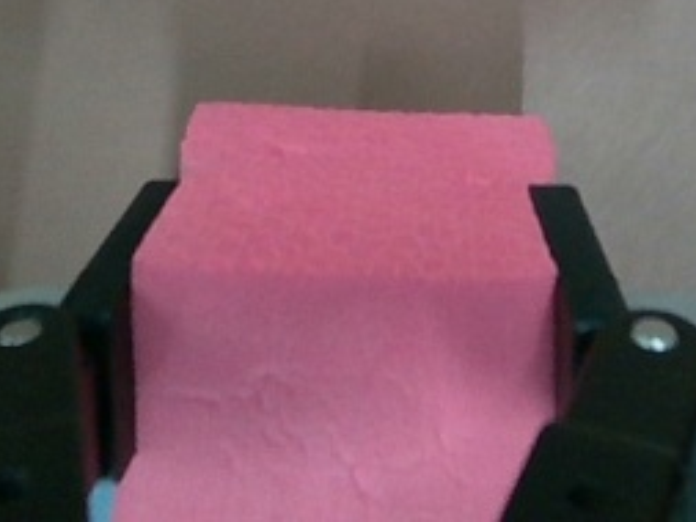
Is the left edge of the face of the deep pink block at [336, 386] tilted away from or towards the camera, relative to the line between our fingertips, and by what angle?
towards the camera by 3 degrees
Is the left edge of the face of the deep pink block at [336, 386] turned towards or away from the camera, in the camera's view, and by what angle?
away from the camera by 2 degrees
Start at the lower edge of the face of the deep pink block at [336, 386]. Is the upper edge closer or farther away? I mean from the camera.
closer
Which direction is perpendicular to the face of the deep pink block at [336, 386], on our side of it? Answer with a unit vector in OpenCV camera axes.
x=-0.02, y=0.39, z=-0.92
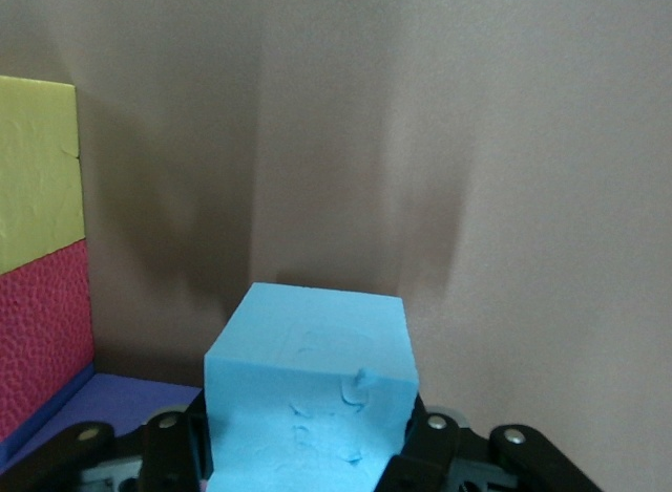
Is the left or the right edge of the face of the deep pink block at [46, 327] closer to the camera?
the left edge
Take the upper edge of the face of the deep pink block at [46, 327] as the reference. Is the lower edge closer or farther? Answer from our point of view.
farther
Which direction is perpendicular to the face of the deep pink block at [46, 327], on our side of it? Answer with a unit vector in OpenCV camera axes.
x=0.99, y=0.12, z=-0.03
